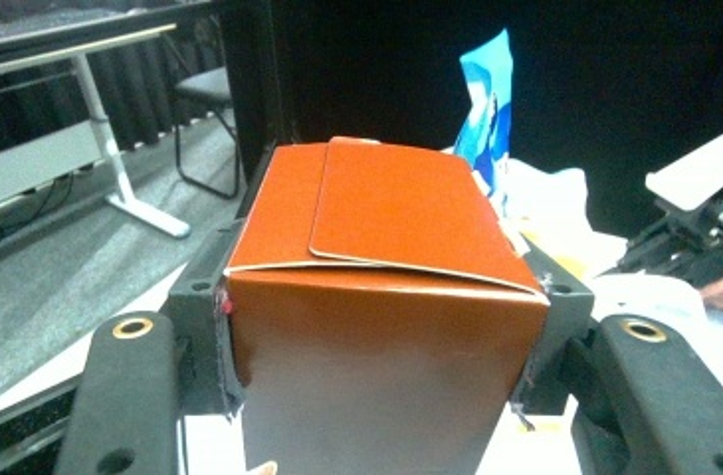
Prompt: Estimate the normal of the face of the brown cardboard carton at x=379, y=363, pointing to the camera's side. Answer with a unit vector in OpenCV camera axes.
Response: (0.04, 0.46, -0.89)

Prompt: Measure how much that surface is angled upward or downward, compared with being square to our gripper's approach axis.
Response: Down by 10°.

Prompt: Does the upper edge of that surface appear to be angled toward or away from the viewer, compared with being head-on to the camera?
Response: Toward.

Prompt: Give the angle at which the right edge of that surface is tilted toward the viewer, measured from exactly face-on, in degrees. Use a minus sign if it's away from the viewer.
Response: -5

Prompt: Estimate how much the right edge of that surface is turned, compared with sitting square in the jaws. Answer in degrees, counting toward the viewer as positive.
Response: 2

